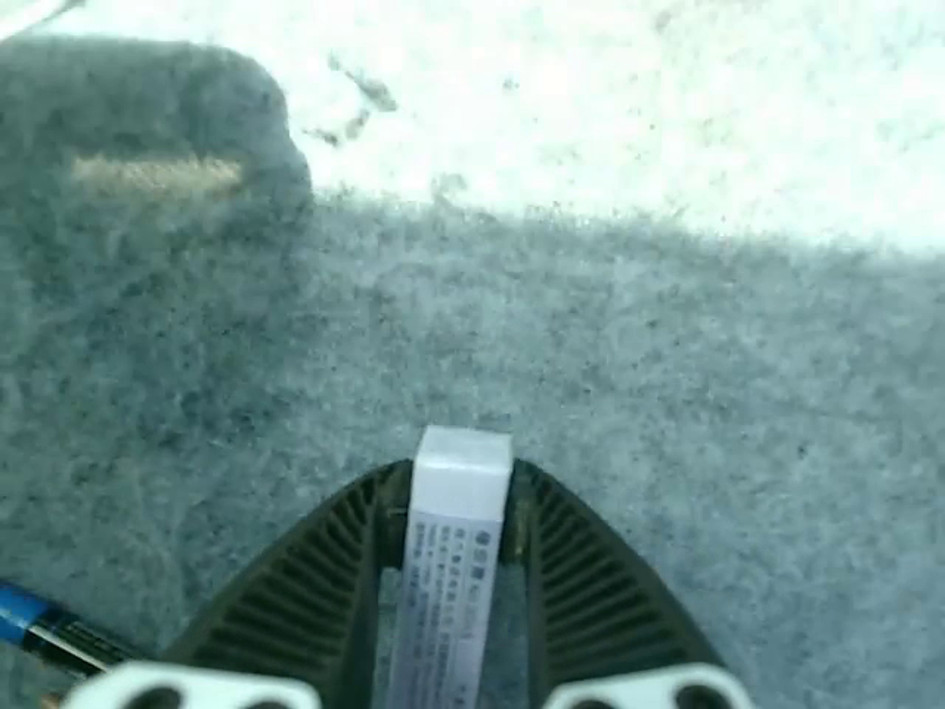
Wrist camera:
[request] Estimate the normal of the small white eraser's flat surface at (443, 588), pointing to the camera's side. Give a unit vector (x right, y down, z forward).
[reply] [0.00, 0.18, -0.98]
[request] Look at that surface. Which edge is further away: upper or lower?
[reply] lower
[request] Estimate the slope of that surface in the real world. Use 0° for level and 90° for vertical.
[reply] 7 degrees
